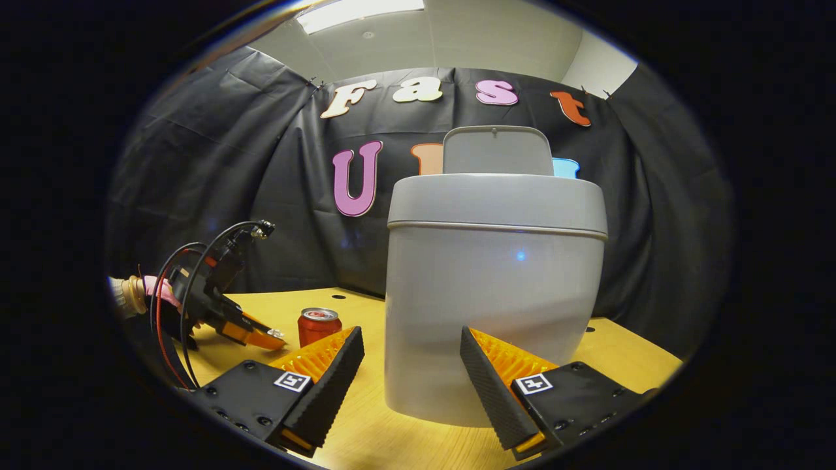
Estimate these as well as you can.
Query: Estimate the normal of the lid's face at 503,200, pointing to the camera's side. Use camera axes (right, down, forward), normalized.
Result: (-0.30, -0.04, -0.95)
